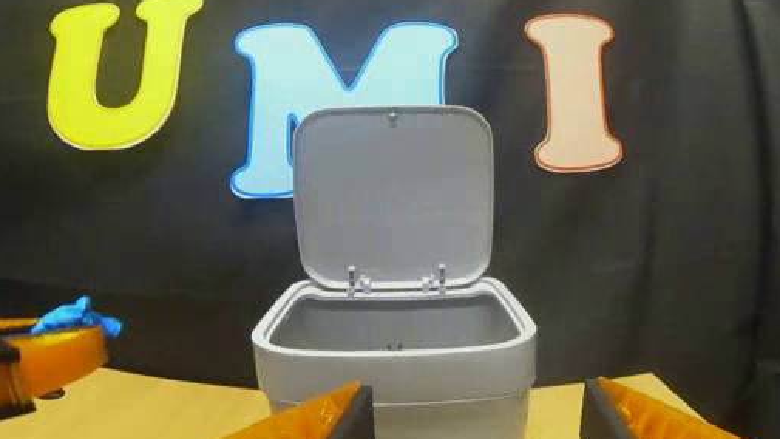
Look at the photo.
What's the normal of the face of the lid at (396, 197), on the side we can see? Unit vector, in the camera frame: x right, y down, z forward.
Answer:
[0.06, 0.27, -0.96]
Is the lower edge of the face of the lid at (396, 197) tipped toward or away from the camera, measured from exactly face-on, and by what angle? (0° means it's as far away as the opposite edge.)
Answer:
away by 12°
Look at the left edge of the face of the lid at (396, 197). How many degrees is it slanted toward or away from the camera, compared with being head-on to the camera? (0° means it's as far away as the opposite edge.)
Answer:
toward by 4°
